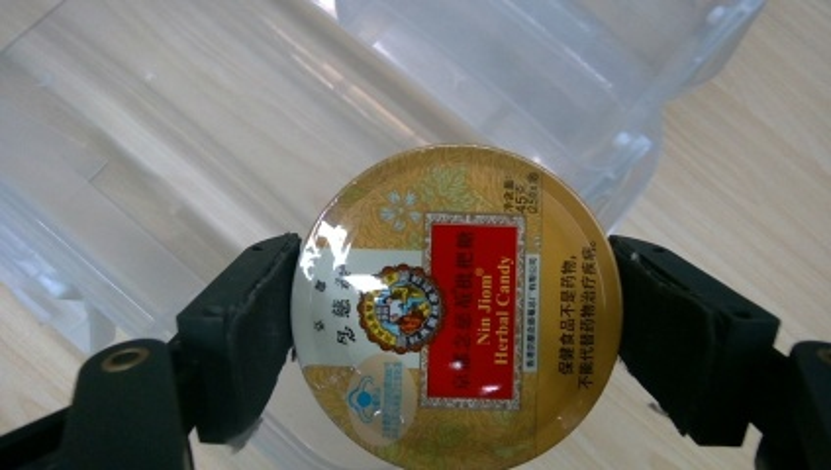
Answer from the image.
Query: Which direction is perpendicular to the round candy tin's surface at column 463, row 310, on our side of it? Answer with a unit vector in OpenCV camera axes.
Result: [0.02, -0.06, -1.00]
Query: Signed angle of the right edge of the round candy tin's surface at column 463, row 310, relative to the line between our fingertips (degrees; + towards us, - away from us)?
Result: -1
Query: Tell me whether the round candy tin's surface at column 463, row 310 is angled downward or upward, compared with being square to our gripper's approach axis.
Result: Upward
